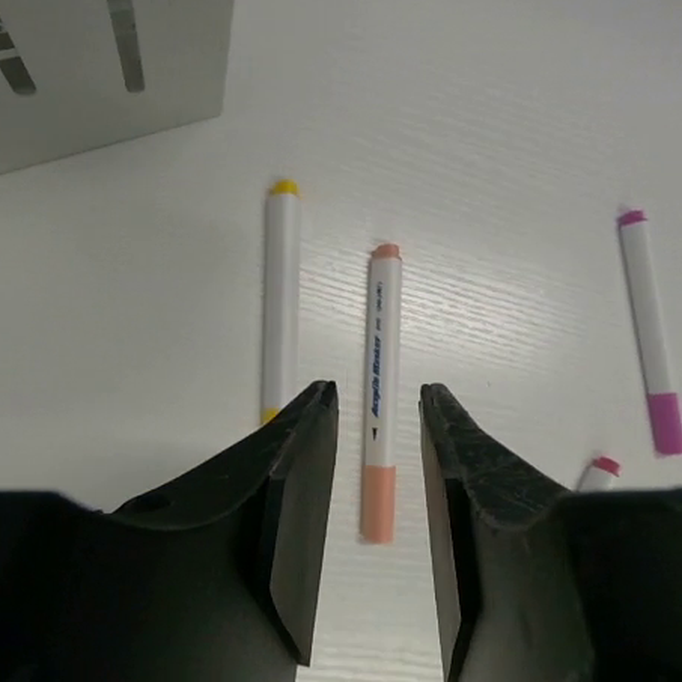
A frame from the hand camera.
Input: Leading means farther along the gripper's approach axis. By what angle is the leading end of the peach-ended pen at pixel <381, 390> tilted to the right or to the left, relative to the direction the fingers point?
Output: 3° to the right
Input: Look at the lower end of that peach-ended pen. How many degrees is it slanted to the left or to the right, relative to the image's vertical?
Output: 2° to the left
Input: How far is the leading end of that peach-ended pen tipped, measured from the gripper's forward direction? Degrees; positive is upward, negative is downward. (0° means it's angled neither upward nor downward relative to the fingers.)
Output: 30
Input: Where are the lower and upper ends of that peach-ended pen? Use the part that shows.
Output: <375, 542> and <386, 244>
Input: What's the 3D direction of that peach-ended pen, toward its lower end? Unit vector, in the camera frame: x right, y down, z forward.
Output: [-0.05, 0.99, -0.13]
